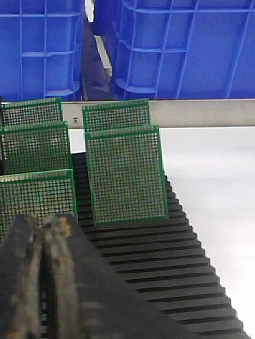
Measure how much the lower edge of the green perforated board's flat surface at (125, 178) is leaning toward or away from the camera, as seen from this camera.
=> 7 degrees away from the camera
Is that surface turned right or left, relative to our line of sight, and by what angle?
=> 11 degrees right
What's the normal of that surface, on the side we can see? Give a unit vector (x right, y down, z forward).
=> (0.20, 0.11, -0.97)
